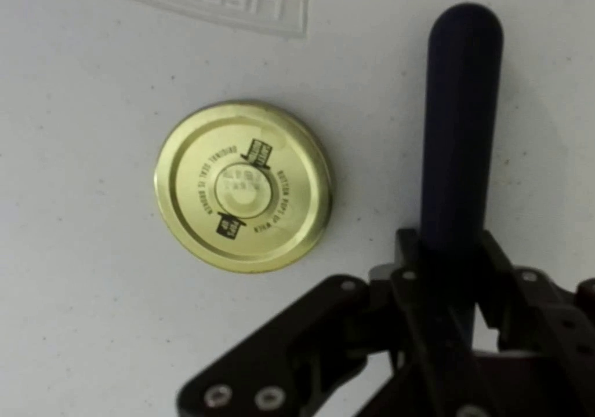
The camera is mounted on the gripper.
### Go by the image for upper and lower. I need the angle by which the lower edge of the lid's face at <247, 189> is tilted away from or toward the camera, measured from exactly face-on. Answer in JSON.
{"direction": "away", "degrees": 13}

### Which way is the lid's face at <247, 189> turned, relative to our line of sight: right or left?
Left

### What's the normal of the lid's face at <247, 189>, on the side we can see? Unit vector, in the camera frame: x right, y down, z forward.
(-0.18, 0.26, -0.95)

